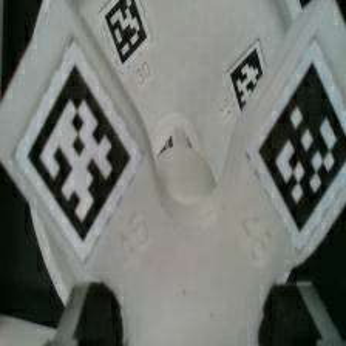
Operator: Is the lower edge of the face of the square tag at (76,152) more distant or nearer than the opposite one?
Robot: More distant.
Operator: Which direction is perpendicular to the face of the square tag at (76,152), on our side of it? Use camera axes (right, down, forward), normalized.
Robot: [0.06, 0.30, -0.95]
